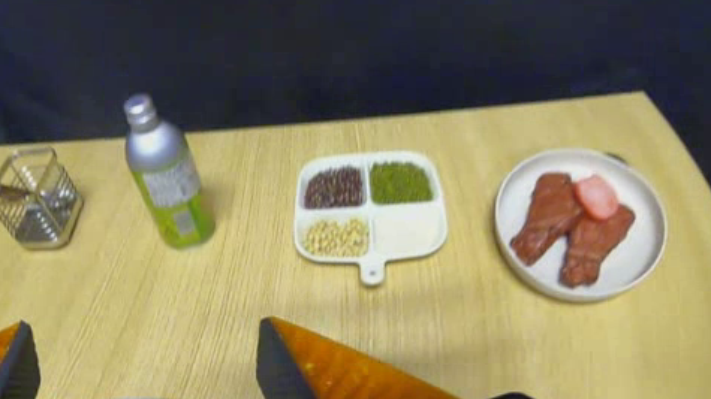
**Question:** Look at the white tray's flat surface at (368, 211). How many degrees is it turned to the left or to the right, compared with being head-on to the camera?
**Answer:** to the left by 1°

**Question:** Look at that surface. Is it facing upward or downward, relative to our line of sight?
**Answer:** upward

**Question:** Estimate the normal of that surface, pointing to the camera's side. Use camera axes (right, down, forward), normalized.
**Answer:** [-0.03, -0.71, -0.70]

